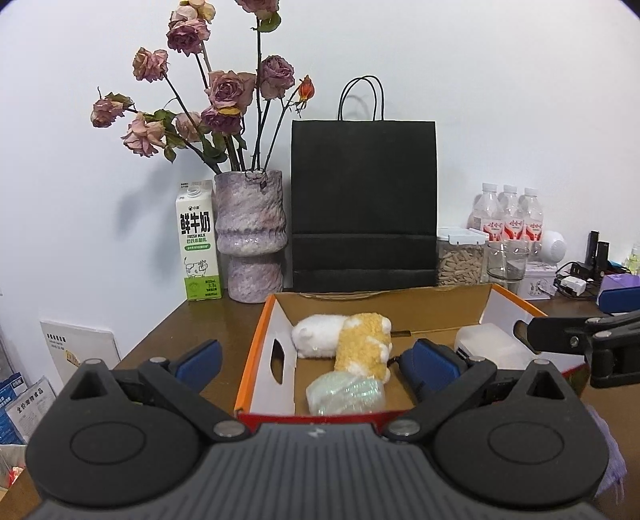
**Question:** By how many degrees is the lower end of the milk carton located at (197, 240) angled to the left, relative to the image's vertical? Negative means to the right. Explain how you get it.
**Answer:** Ends: lower (205, 300); upper (193, 179)
Result: -6

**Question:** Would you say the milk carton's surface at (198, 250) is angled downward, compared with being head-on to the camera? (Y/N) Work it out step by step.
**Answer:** Normal (right, down, forward): (0.21, 0.21, -0.95)
Result: Y

